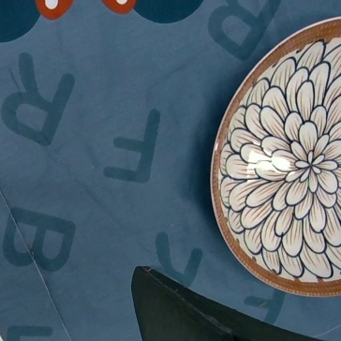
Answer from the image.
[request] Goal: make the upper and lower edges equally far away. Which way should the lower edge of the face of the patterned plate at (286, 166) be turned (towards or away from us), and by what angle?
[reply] Turn it 2 degrees towards us.
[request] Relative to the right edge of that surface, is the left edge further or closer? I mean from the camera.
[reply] Closer.
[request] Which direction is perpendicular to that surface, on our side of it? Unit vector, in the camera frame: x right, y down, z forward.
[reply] [0.41, 0.02, -0.91]
